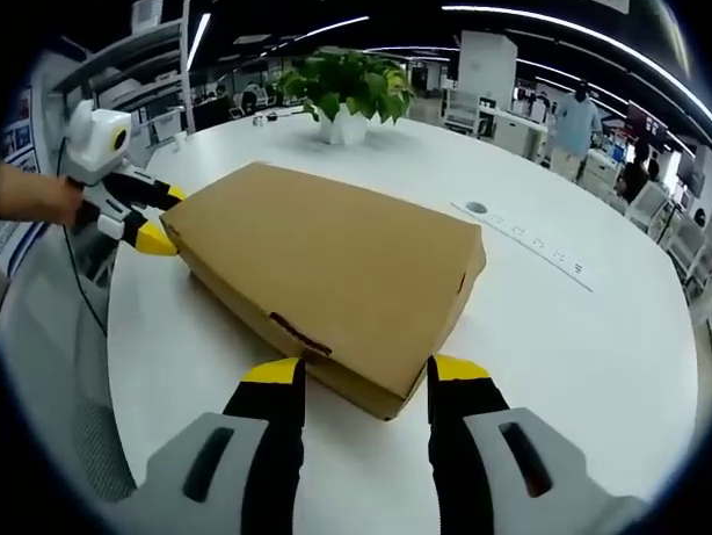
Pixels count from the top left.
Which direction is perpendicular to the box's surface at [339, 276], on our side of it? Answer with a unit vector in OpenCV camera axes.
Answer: (0.00, -0.70, -0.71)
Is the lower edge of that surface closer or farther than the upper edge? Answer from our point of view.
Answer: Closer
